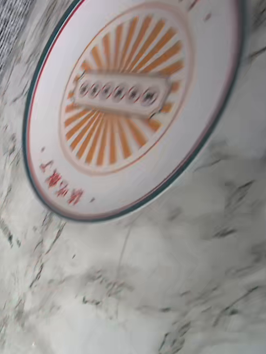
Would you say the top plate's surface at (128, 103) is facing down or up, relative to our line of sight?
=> Up
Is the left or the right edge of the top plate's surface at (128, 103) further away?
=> The left edge
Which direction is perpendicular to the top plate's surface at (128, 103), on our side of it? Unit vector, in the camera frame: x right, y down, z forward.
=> [-0.51, -0.20, -0.84]
